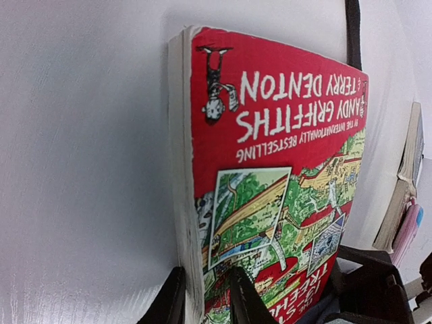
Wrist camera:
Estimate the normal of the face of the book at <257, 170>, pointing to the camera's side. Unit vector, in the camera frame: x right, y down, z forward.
[0.54, 0.24, -0.81]
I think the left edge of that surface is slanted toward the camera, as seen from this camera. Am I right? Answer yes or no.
Yes
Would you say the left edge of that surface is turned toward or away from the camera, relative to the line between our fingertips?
Toward
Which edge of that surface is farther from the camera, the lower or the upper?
Lower
